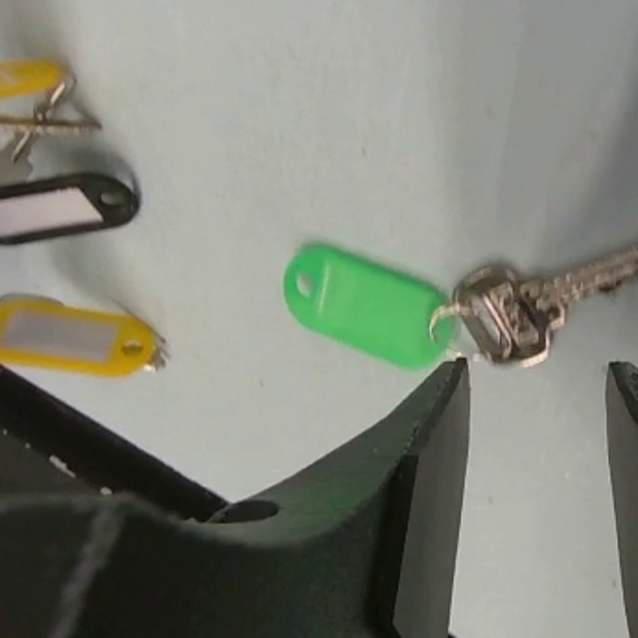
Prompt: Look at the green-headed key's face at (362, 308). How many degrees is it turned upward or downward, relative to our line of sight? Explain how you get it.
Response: Normal (right, down, forward): x=-0.58, y=0.35, z=-0.74
Result: down by 24°

